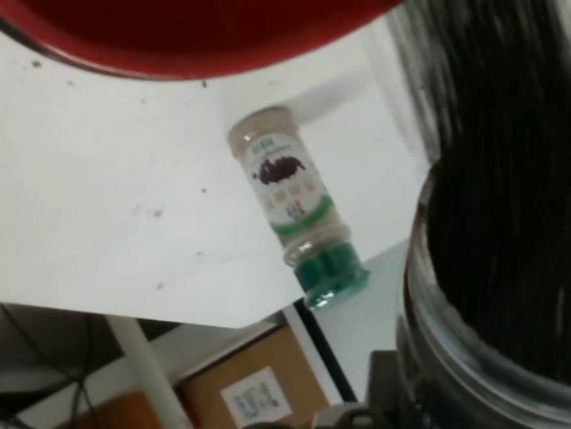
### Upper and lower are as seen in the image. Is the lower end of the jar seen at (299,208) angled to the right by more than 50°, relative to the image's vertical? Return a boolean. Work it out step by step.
Ends: lower (342,299); upper (254,113)
Result: False

